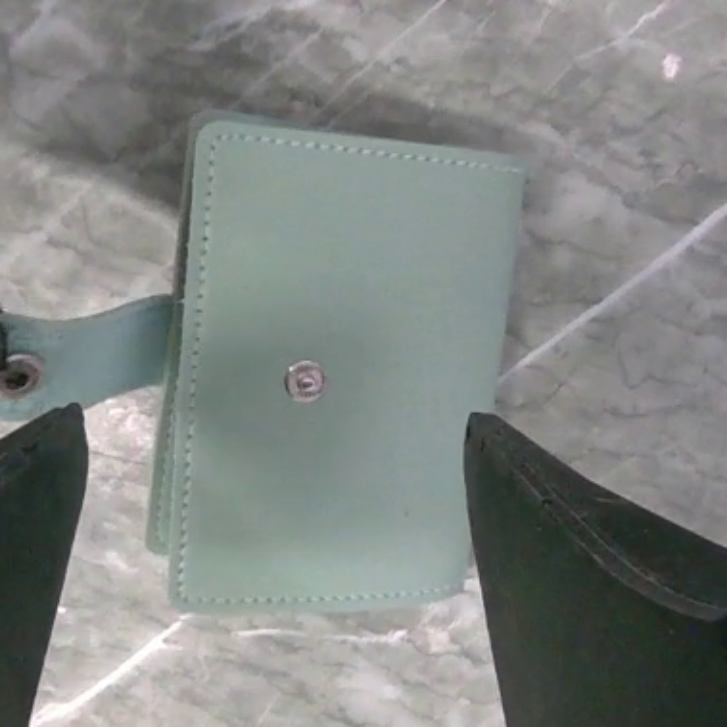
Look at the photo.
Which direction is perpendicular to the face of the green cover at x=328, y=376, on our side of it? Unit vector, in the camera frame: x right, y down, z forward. [0.35, 0.19, -0.92]
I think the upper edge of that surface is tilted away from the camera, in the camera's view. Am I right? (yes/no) no
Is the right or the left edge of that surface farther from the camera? right
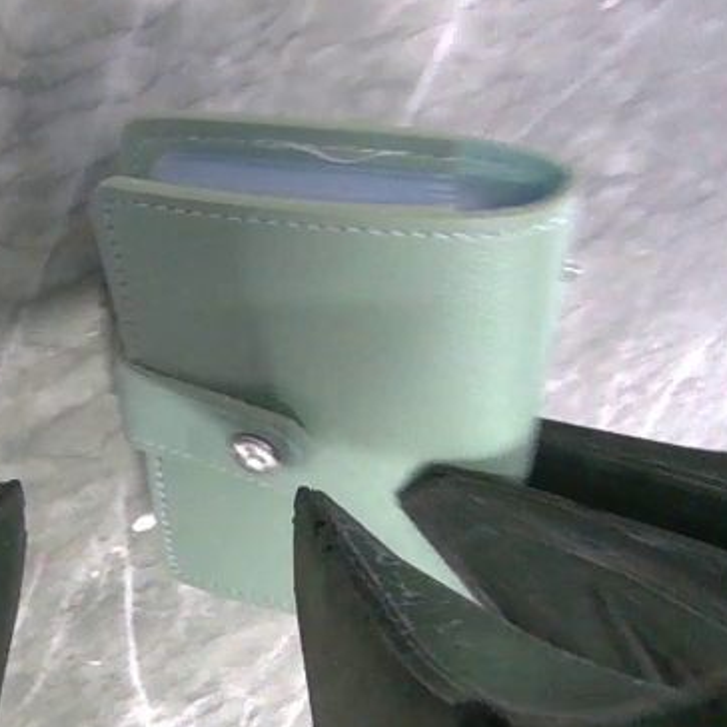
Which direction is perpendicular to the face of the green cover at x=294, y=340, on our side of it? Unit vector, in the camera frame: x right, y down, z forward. [-0.28, 0.59, -0.75]
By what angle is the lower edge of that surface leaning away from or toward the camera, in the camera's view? away by 38 degrees
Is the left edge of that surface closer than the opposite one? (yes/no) no
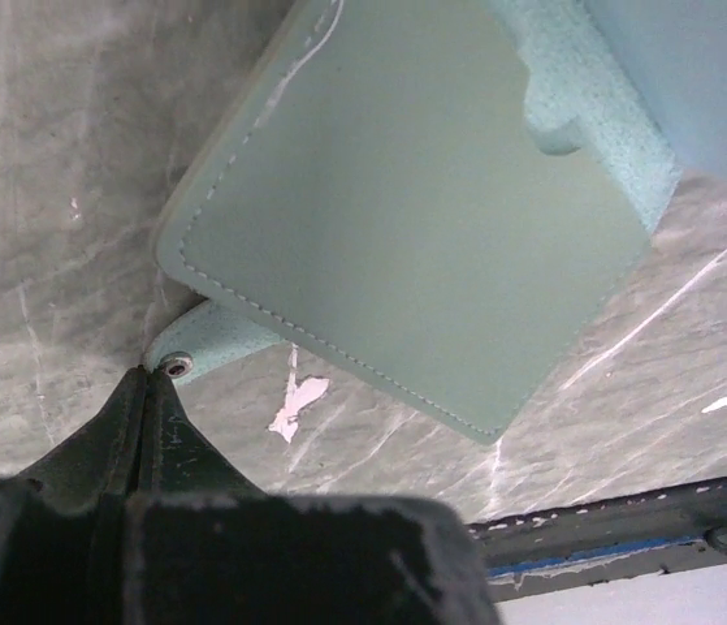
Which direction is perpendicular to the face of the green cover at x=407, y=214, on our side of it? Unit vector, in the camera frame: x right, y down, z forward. [0.58, 0.44, -0.69]
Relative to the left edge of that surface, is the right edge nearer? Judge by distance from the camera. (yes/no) no
